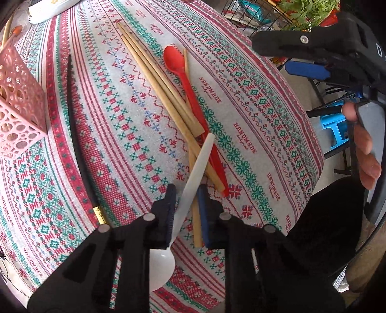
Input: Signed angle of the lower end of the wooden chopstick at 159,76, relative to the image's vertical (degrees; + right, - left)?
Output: 36
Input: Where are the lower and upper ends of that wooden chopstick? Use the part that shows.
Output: 200,135 and 117,22
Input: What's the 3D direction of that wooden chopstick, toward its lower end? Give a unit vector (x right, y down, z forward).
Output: [0.54, 0.84, -0.04]
